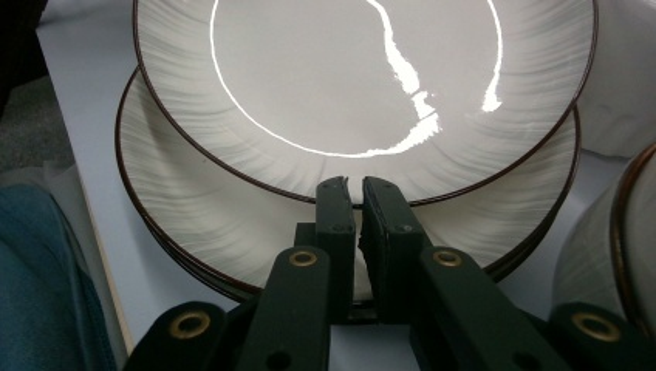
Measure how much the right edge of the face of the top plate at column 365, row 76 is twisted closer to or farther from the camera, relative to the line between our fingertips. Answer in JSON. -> {"direction": "none", "degrees": 0}
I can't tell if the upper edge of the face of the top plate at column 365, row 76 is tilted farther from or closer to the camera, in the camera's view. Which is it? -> farther
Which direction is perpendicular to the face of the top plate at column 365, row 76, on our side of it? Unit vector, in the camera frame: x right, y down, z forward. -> (0.01, -0.25, -0.97)
